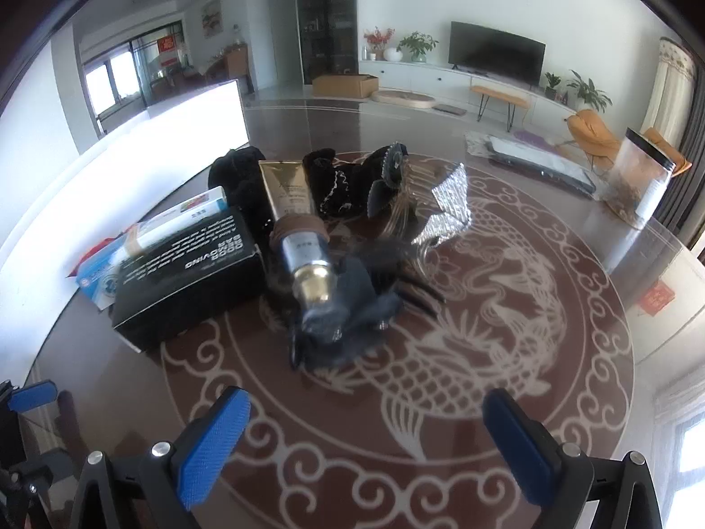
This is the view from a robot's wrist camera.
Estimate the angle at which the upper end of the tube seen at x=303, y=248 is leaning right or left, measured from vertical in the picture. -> Left by 16 degrees.
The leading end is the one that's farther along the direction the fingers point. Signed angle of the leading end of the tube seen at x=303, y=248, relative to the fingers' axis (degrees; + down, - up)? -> -45
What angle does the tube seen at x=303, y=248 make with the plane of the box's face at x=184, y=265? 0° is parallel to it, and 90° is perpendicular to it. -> 4 degrees.
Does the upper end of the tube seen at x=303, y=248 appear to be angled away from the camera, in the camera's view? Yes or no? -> Yes.
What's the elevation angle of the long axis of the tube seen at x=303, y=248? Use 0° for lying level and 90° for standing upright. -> 4 degrees.
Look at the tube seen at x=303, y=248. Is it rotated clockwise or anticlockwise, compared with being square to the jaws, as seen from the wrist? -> Anticlockwise.
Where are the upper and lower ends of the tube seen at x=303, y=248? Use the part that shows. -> x=278, y=155 and x=331, y=340
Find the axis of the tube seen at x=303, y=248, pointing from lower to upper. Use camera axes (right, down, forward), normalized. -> [-0.31, -0.72, 0.61]
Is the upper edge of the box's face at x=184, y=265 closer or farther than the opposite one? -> Farther.
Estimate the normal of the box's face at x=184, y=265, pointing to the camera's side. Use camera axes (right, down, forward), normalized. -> [-0.04, -0.69, -0.72]
